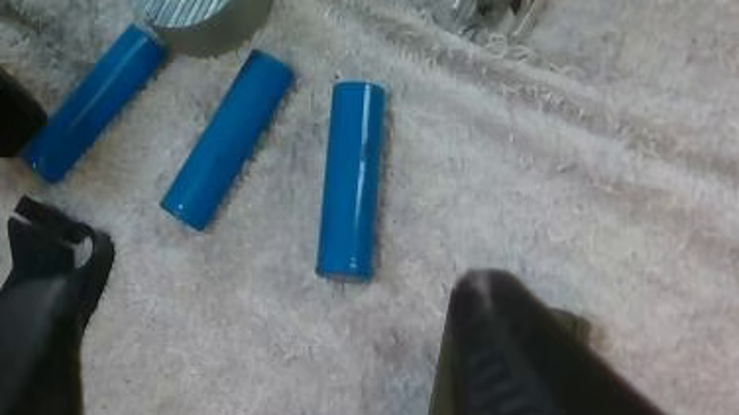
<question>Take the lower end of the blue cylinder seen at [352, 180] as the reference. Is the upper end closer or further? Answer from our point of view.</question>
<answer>Further</answer>
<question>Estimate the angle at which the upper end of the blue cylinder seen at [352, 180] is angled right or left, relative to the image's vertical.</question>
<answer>Right by 6 degrees</answer>
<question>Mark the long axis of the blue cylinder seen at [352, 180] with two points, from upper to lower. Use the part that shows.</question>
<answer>[363, 82] and [341, 280]</answer>
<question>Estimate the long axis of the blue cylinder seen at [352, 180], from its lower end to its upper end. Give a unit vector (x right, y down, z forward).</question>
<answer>(0.11, -0.97, 0.22)</answer>
